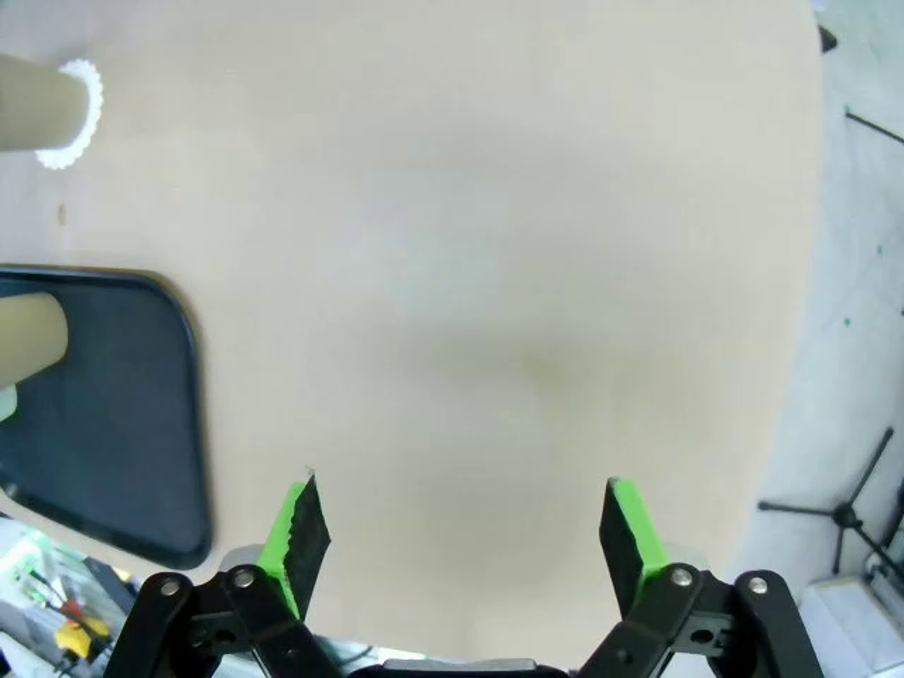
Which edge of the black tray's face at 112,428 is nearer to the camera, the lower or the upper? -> The upper edge.
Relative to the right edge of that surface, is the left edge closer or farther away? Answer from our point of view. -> Farther away.
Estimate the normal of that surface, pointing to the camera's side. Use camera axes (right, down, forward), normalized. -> x=-0.10, y=0.21, z=-0.97
